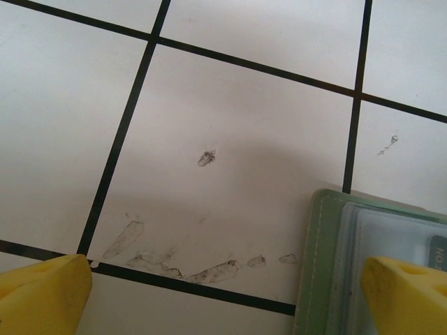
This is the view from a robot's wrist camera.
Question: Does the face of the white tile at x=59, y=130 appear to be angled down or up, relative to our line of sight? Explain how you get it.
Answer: Normal (right, down, forward): [0.12, -0.22, -0.97]
Result: Up.

